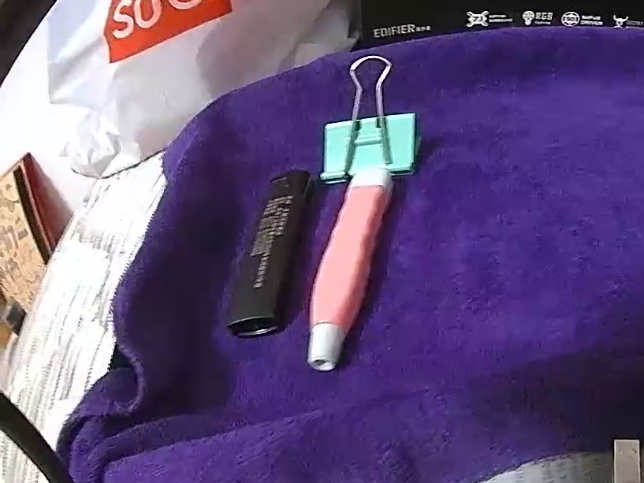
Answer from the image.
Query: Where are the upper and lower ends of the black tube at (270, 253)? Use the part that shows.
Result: (299, 169) and (248, 339)
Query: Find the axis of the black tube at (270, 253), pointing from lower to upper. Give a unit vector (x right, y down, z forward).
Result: (0.15, -0.71, 0.69)
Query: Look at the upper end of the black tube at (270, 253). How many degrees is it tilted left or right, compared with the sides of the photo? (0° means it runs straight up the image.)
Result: 17° right
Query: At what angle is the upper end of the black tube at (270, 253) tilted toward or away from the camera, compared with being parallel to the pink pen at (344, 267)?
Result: 5° away
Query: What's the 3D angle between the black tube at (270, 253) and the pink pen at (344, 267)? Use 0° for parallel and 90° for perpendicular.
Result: 6°
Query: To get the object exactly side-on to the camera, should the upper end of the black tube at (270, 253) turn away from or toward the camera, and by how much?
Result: Turn it 43° toward the camera
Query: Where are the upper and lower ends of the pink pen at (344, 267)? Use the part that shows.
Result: (378, 166) and (320, 370)
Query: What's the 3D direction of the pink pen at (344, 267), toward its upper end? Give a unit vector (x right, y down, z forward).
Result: (0.24, -0.73, 0.64)
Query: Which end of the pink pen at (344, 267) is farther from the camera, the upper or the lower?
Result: Upper
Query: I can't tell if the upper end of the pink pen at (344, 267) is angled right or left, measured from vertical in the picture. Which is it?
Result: Right
